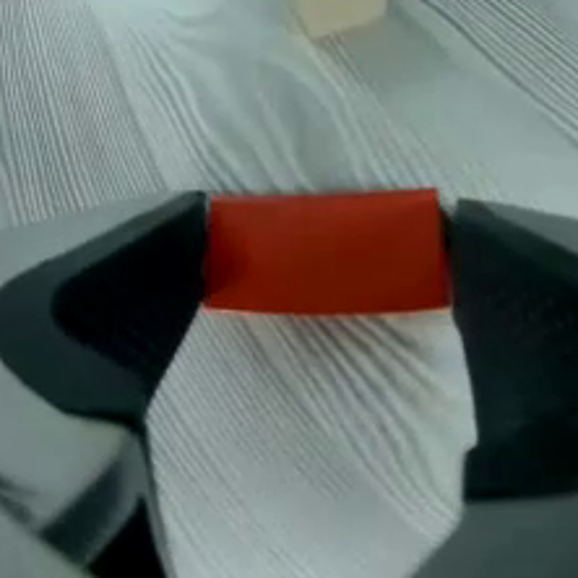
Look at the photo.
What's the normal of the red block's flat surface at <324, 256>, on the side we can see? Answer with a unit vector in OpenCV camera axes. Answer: [-0.19, 0.18, -0.97]
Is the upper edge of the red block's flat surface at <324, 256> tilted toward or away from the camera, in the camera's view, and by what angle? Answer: toward the camera by 6 degrees
